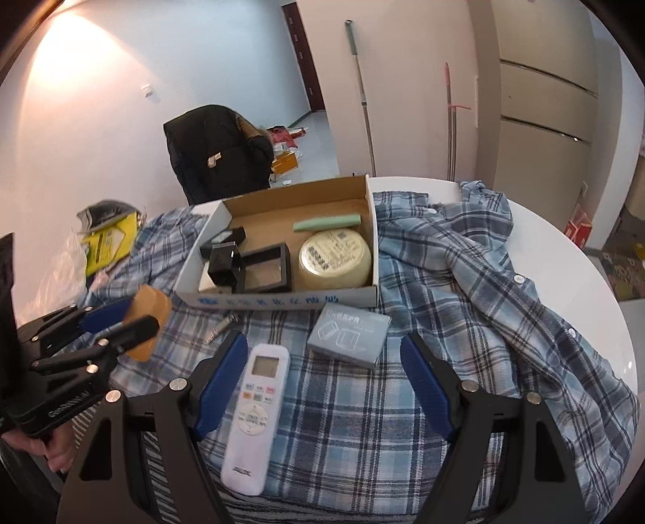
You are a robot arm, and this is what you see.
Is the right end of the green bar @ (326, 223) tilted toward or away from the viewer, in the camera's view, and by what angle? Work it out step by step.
Ends: right (361, 219); left (292, 227)
Axis, left to right (right, down, forward): [0.99, -0.10, -0.12]
Result: toward by 5°
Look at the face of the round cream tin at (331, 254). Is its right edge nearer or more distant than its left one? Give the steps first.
Normal (right, down, forward): [-0.23, -0.64, -0.73]
Result: nearer
